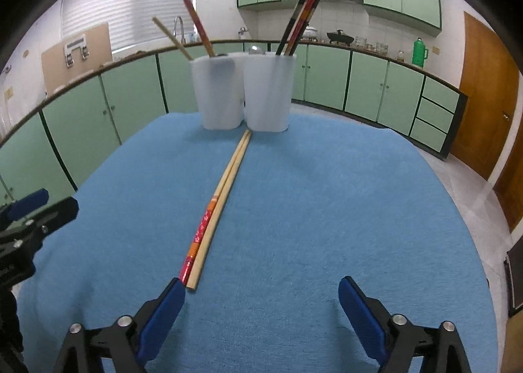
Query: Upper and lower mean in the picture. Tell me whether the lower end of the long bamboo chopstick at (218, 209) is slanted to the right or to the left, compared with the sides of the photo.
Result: Left
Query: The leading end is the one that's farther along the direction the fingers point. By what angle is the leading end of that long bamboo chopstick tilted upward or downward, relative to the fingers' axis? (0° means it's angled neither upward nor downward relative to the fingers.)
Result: Up by 35 degrees
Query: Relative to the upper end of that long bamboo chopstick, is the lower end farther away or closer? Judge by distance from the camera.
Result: Closer
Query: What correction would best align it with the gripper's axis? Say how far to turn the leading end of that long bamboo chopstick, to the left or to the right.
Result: Turn it left by 10 degrees
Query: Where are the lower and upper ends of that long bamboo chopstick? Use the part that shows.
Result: (190, 289) and (251, 131)
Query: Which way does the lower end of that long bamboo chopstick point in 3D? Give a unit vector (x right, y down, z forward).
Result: [-0.14, 0.63, -0.76]
